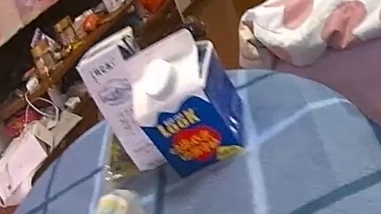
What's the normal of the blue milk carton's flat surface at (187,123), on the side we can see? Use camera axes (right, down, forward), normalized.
(-0.11, 0.58, -0.81)
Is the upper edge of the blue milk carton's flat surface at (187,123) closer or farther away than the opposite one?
Closer
